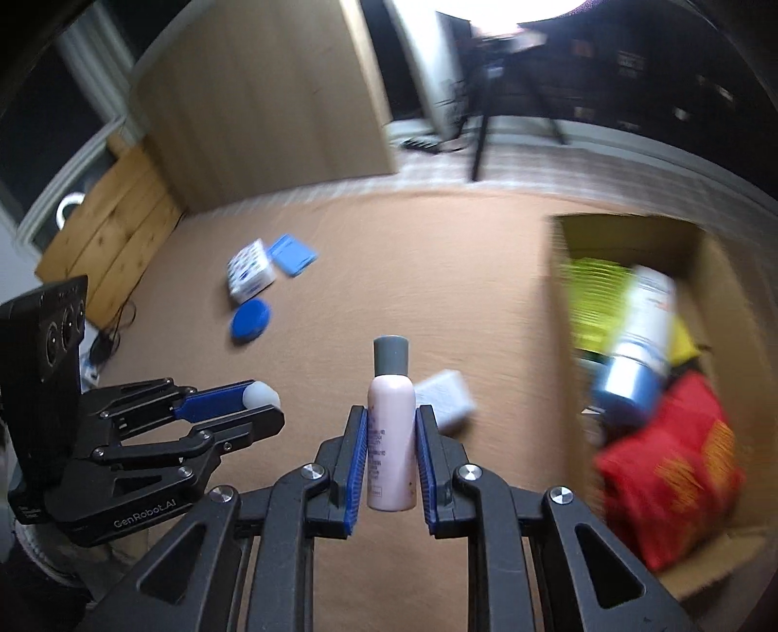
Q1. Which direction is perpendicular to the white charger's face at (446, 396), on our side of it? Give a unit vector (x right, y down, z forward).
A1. [-0.28, -0.55, -0.79]

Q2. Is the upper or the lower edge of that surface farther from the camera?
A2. The upper edge

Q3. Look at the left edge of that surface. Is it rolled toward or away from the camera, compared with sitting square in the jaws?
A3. Away from the camera

